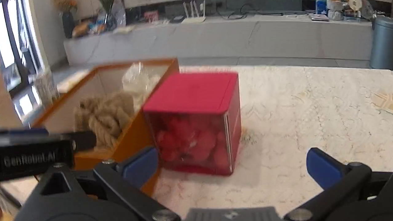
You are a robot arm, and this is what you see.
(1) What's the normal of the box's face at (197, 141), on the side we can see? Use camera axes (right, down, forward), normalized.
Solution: (-0.30, 0.56, -0.78)
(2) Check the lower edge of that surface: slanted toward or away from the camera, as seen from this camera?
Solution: Away
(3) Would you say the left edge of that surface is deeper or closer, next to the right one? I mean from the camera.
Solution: Deeper
